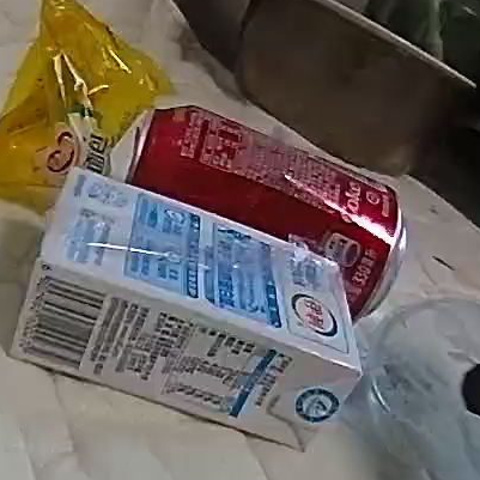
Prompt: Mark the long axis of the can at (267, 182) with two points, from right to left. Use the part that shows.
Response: (410, 243) and (120, 130)

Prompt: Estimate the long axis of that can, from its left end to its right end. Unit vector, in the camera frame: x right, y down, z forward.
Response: (0.93, 0.33, 0.15)

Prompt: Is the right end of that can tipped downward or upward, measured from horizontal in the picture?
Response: Down.

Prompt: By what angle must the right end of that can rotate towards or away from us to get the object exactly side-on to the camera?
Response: Turn it 10 deg towards us.

